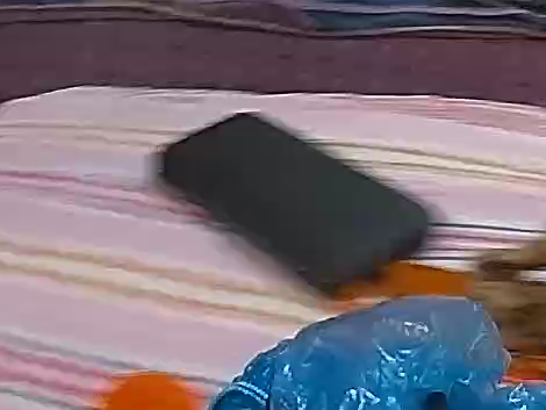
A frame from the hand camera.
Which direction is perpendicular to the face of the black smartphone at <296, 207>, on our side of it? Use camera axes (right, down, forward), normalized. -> x=-0.06, y=-0.77, z=-0.63
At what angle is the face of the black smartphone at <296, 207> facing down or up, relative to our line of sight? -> up by 51 deg
